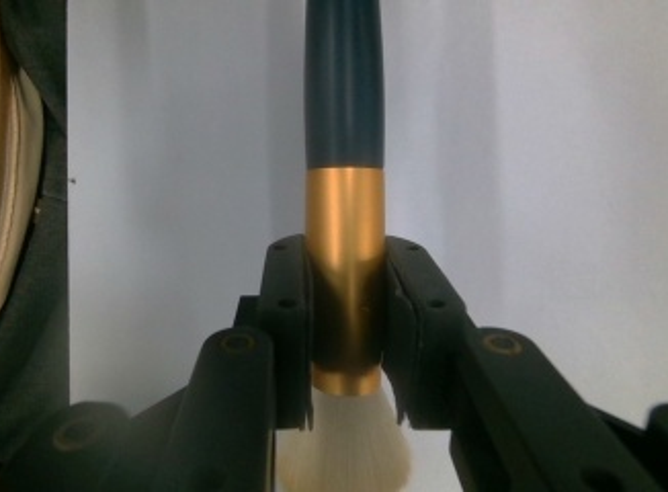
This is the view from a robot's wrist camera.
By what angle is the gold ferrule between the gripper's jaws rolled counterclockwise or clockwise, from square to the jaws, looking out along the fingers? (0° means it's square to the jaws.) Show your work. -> Ends: upper x=340, y=167; lower x=353, y=394
Axis, lower to upper (right, down, forward): (-0.06, -0.98, -0.17)
Fingers: (-0.07, -0.31, 0.95)
Result: 4 degrees counterclockwise
